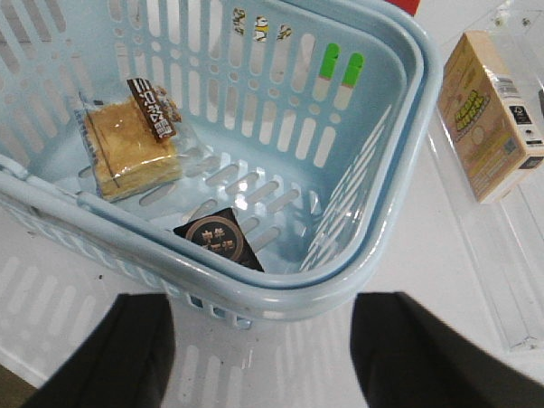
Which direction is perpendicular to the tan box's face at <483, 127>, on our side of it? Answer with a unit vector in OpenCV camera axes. x=-0.98, y=0.04, z=-0.18
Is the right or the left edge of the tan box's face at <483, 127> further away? left
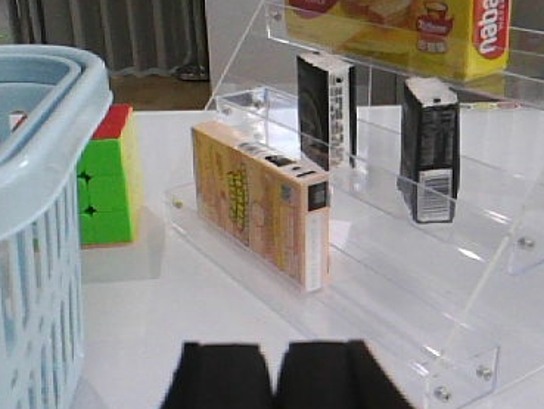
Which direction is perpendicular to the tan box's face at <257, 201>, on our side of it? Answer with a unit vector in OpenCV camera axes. x=-0.84, y=0.23, z=-0.50
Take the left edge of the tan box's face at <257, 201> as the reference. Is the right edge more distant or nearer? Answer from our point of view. nearer
